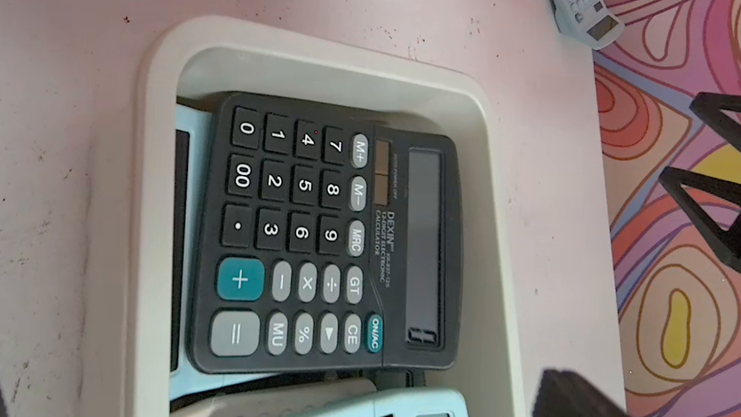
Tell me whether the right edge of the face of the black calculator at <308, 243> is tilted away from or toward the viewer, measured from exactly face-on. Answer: Away
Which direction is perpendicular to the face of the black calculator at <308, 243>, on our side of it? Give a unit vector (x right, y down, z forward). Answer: x=0.60, y=-0.03, z=-0.80
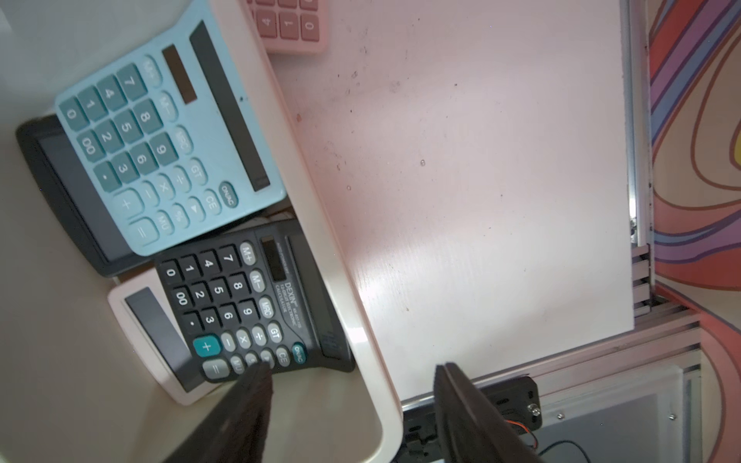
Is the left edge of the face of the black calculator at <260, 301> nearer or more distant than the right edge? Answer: More distant
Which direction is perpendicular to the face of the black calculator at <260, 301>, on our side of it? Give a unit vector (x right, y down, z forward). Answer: x=-0.07, y=0.26, z=-0.96
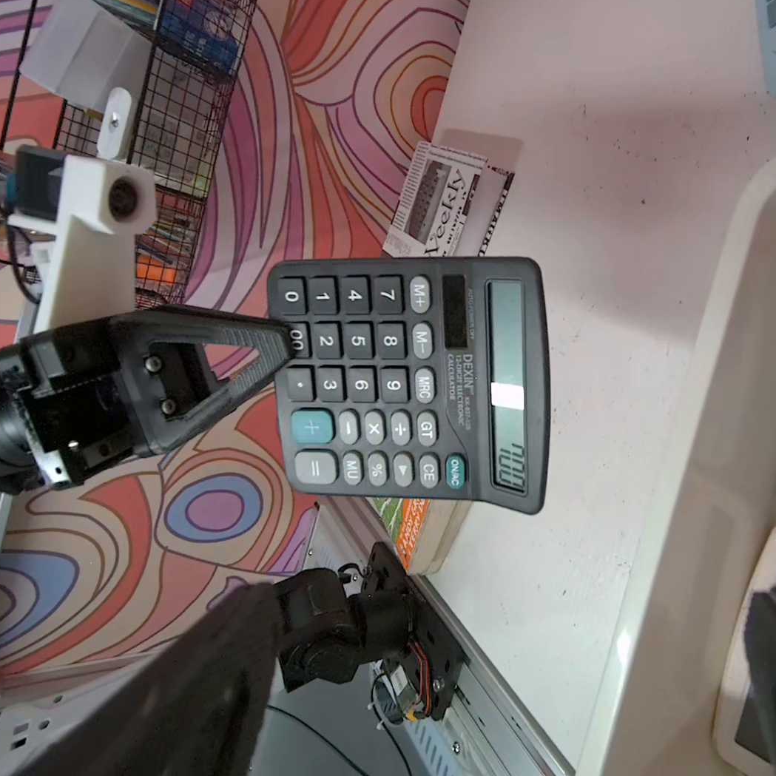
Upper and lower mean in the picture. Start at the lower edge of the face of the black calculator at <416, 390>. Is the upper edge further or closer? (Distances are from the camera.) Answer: Closer
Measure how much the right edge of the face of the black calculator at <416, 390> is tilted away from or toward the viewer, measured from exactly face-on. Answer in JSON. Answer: {"direction": "toward", "degrees": 20}
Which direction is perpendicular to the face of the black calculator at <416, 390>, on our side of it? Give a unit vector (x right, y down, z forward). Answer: x=-0.38, y=0.23, z=-0.90
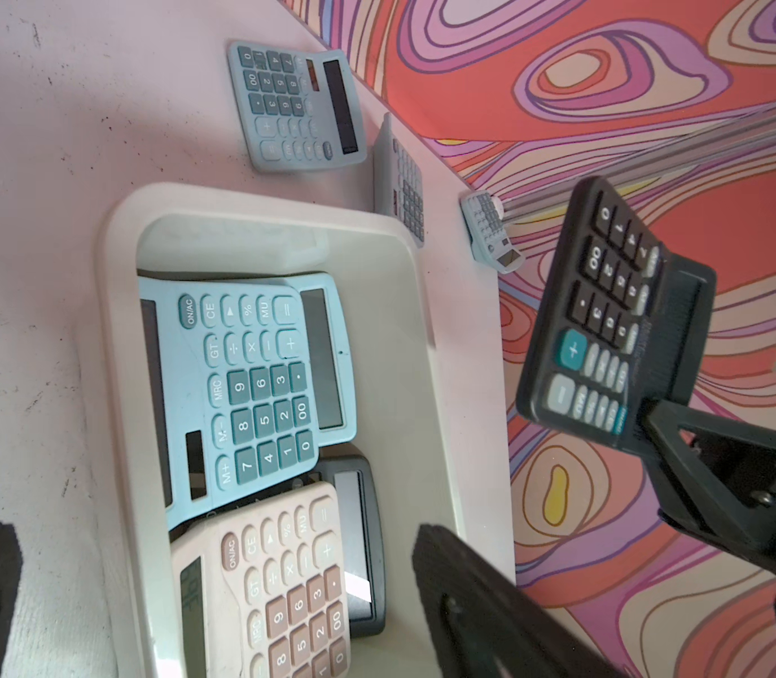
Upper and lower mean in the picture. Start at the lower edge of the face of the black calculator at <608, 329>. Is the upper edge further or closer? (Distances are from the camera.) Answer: Closer
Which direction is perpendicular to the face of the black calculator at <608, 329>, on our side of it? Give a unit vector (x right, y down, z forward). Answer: x=0.71, y=0.13, z=-0.69
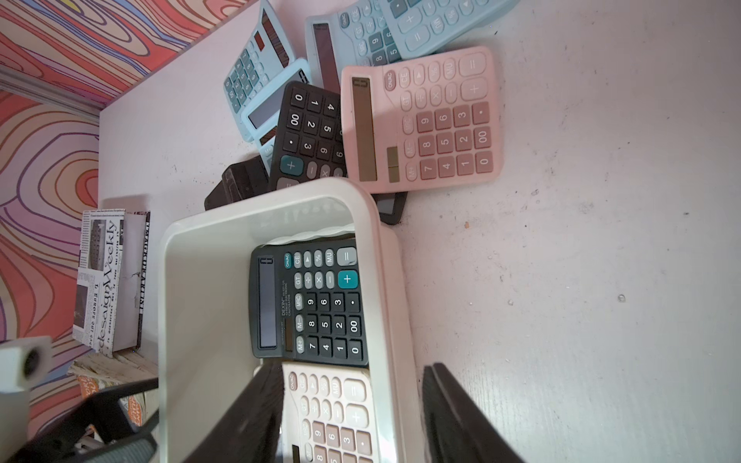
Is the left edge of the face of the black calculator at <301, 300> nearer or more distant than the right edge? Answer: More distant
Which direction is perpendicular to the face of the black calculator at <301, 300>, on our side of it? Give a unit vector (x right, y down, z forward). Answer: x=-0.38, y=-0.04, z=-0.93
